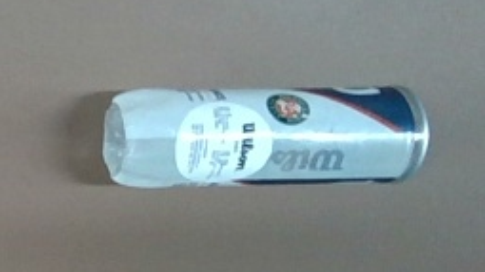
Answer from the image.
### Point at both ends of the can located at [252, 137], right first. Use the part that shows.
[428, 129] and [103, 144]

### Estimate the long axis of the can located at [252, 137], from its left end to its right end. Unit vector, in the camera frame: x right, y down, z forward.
x=0.91, y=-0.03, z=0.42

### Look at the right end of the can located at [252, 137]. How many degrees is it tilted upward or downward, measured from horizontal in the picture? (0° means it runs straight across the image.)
Upward by 3 degrees

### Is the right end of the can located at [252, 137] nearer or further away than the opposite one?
Further away

